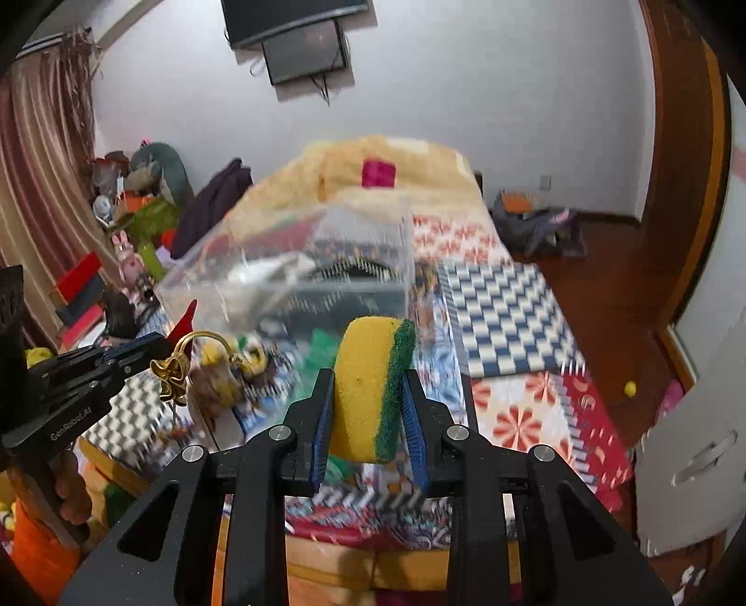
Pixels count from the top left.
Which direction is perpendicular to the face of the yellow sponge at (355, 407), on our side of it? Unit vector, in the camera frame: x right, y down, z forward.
[-0.30, -0.42, -0.86]
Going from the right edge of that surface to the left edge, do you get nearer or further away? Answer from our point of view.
further away
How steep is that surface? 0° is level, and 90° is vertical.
25°
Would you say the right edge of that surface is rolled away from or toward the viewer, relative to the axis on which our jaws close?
toward
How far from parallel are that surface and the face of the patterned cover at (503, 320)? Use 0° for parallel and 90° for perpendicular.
25°
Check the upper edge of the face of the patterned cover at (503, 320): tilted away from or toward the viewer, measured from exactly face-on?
away
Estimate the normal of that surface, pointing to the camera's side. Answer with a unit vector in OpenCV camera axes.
[-0.10, -0.75, -0.66]
